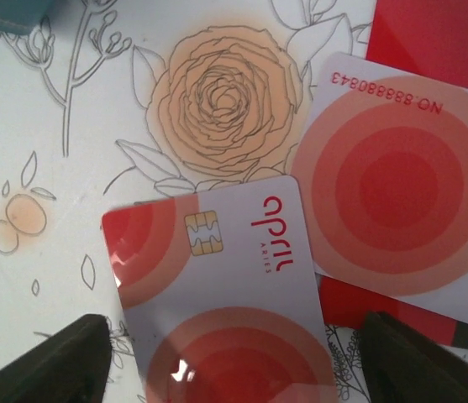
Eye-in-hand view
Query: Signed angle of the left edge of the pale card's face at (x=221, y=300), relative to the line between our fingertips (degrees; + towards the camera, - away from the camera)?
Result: -4
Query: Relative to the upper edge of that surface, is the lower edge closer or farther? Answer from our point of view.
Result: farther
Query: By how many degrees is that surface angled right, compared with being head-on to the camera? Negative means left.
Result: -8
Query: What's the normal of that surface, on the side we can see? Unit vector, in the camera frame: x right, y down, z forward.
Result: [-0.10, 0.13, -0.99]
